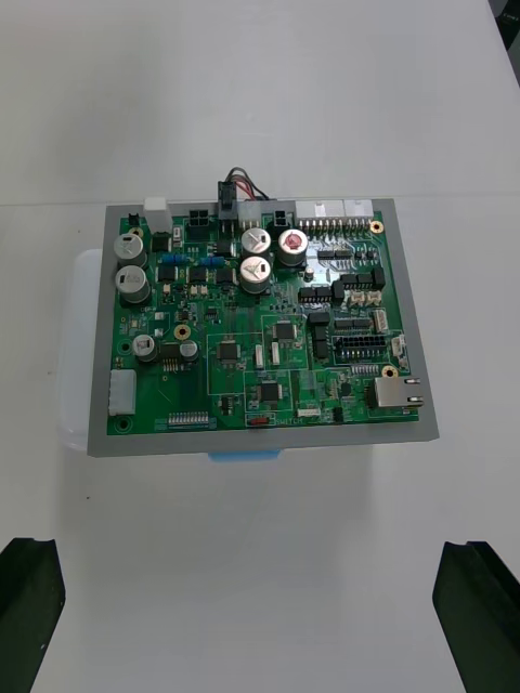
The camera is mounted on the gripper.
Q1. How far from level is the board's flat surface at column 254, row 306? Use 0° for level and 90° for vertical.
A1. 2°

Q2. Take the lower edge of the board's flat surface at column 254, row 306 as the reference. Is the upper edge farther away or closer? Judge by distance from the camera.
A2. Farther away

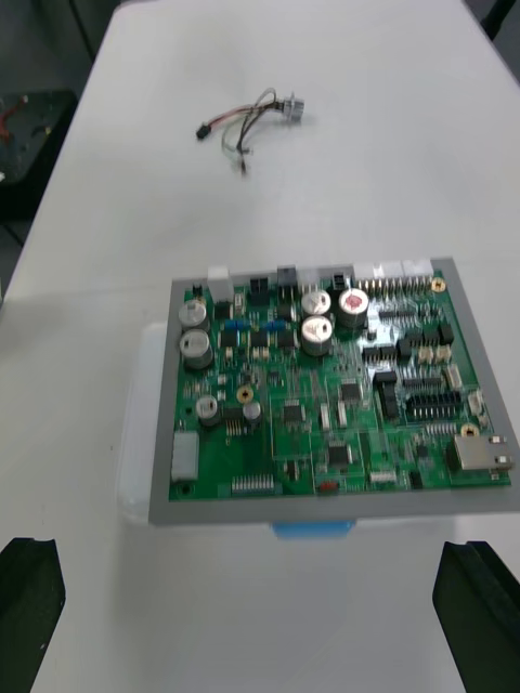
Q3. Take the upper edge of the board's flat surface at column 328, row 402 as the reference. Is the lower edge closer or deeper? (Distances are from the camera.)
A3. Closer

